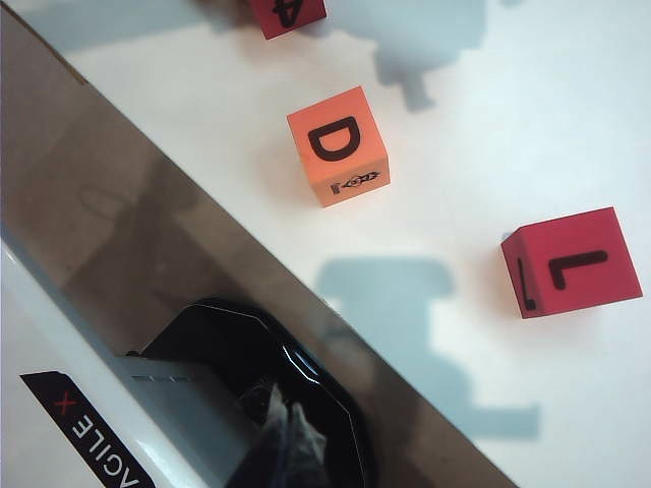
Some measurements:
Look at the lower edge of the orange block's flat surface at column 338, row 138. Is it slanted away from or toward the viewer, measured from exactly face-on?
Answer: toward the viewer
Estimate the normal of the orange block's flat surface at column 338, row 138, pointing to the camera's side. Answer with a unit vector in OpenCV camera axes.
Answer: [-0.16, -0.20, -0.97]
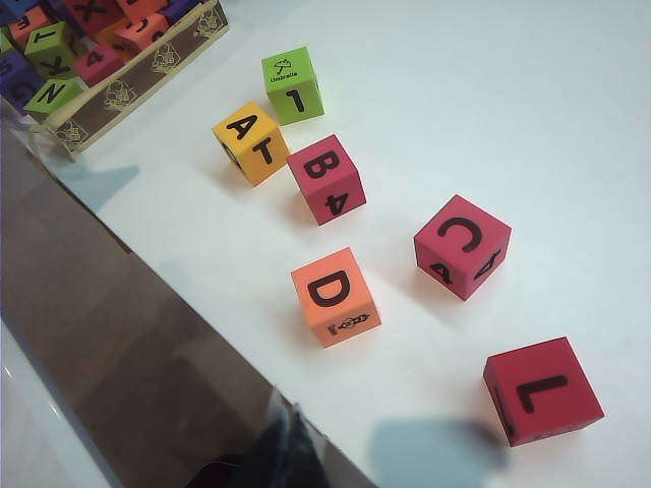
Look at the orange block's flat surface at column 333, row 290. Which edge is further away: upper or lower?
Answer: the upper edge
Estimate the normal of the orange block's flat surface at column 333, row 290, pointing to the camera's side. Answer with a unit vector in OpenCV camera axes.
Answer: [-0.23, -0.48, -0.85]
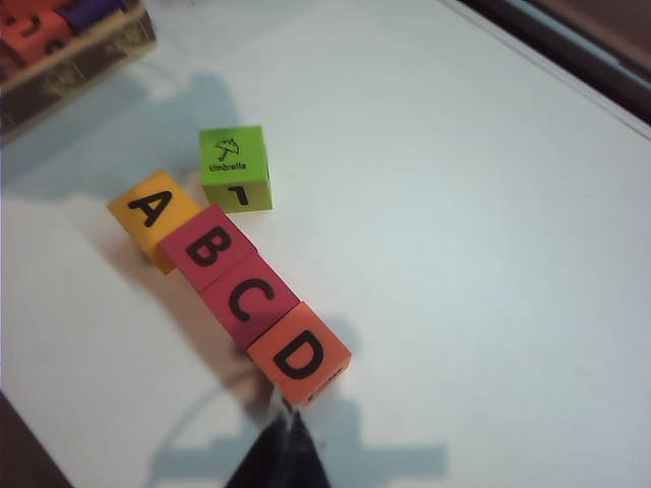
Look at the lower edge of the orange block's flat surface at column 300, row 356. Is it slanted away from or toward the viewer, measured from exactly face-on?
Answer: toward the viewer
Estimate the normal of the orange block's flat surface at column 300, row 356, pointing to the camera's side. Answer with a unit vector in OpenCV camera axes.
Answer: [0.02, -0.39, -0.92]
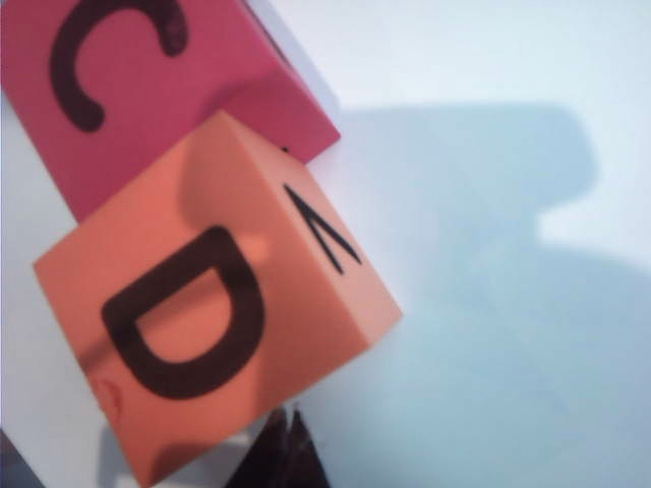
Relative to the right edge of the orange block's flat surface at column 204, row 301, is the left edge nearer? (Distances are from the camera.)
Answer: no
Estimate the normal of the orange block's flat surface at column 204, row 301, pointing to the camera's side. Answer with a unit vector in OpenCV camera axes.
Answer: [-0.27, -0.03, -0.96]
